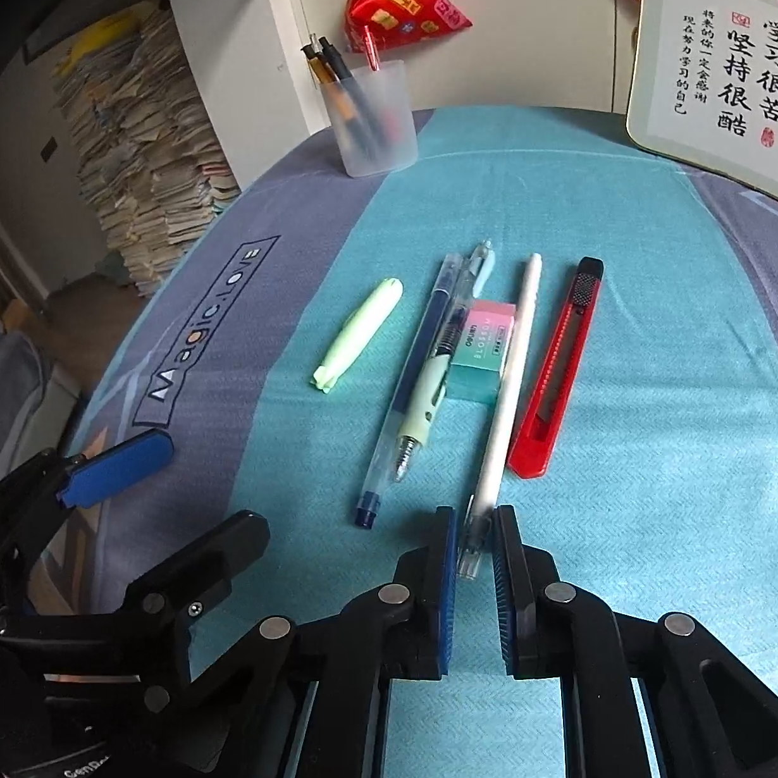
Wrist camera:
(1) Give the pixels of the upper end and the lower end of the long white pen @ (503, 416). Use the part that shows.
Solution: (537, 253) and (466, 578)
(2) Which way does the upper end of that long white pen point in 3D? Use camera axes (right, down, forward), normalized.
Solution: x=0.33, y=-0.82, z=0.46
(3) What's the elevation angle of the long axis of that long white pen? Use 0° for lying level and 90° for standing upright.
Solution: 0°.
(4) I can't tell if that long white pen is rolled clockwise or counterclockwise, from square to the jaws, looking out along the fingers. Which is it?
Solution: Clockwise.
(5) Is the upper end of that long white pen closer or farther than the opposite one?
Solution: Farther.
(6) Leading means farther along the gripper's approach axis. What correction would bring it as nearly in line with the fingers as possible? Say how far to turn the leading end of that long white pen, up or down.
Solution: Turn it 47° down.
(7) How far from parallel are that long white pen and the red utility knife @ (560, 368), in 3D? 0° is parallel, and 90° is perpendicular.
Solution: 9°.
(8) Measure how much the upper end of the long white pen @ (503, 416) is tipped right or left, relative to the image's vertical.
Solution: 12° right.
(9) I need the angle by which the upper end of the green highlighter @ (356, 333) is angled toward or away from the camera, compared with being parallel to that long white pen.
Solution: 7° toward.
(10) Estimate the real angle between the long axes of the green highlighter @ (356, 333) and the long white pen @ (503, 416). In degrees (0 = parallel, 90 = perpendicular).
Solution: 11°.
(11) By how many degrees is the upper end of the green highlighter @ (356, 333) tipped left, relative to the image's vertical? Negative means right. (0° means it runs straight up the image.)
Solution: -36
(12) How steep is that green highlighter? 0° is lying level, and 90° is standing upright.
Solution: 1°.
